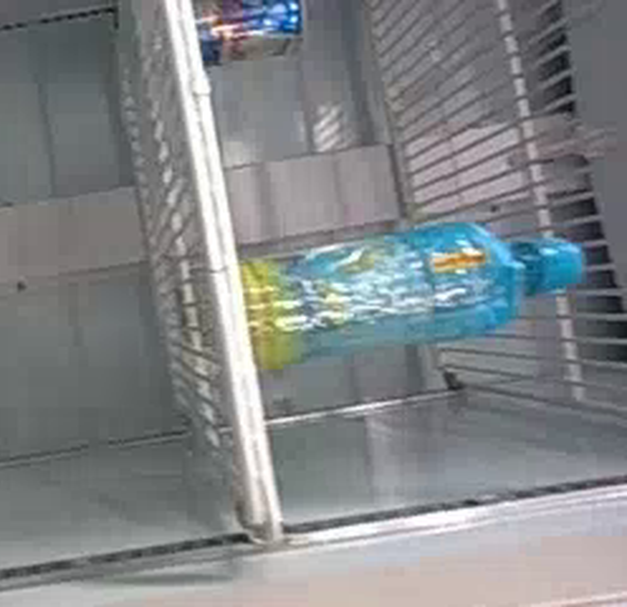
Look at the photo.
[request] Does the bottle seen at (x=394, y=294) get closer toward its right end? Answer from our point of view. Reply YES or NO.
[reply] NO
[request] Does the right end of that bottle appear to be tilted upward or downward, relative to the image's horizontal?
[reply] Up.
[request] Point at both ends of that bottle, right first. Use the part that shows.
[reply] (x=582, y=254) and (x=247, y=324)
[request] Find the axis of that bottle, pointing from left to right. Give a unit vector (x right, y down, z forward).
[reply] (0.91, -0.20, 0.37)
